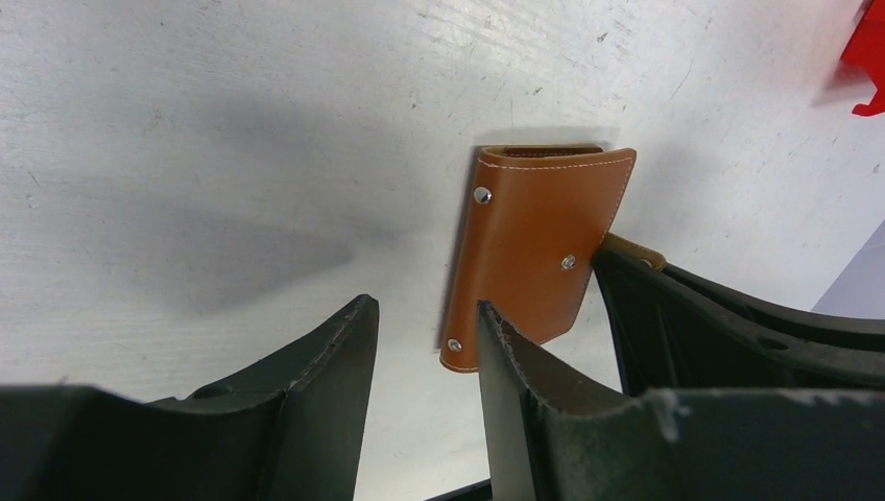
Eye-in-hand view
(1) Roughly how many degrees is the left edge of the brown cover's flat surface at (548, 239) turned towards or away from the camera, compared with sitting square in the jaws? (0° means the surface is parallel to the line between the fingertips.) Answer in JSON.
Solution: {"direction": "towards", "degrees": 27}
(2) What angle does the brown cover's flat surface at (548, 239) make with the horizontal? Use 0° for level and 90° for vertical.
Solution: 5 deg
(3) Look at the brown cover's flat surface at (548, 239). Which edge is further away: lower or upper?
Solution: Lower
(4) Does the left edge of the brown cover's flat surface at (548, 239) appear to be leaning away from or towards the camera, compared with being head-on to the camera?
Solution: Towards
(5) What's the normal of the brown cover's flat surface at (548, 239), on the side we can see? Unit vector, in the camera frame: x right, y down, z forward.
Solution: [0.44, 0.54, -0.72]
